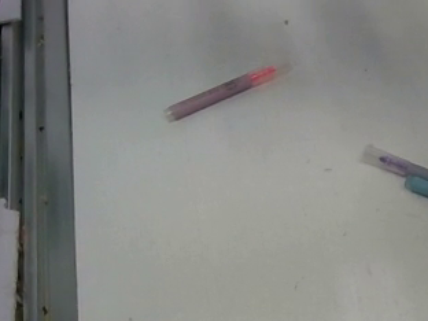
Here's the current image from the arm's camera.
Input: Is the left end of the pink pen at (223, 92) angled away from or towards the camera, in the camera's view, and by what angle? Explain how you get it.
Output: Ends: left (166, 116); right (280, 68)
Axis, right to left (right, down, forward): (-0.89, 0.43, -0.17)
Result: towards by 13°
